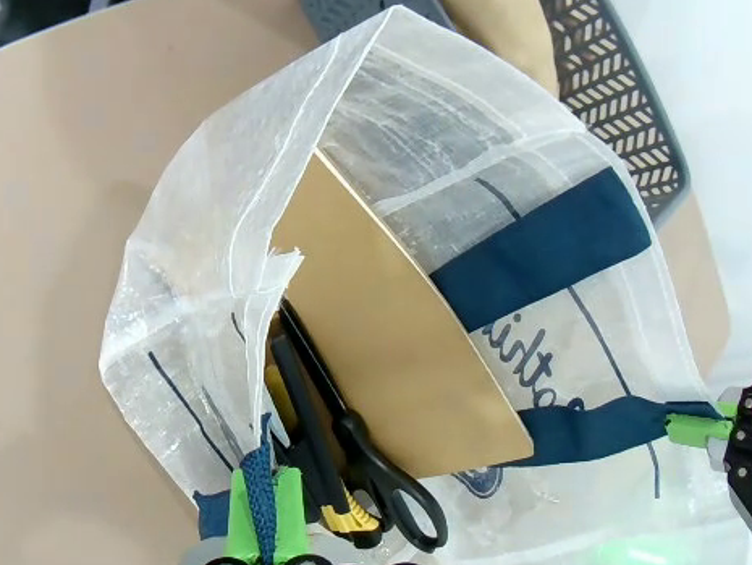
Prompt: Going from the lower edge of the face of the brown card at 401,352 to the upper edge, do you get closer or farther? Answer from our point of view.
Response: Closer.

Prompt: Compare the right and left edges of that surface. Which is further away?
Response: Left.

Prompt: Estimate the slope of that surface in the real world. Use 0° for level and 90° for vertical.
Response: 72 deg.

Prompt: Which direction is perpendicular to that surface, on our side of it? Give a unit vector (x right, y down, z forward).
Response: [-0.42, 0.53, -0.73]

